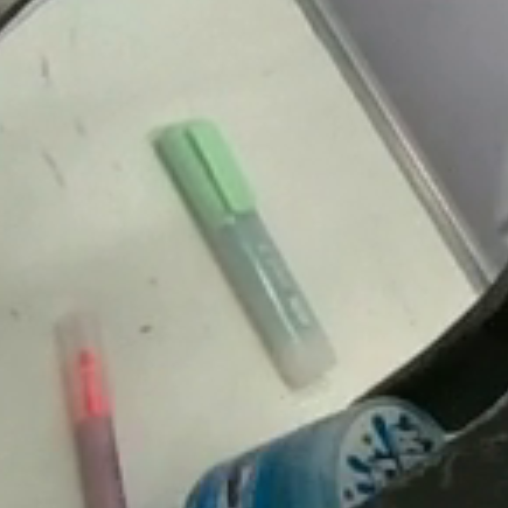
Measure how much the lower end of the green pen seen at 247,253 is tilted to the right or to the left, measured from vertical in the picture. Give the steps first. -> Ends: lower 314,381; upper 178,122
Result: 28 deg right
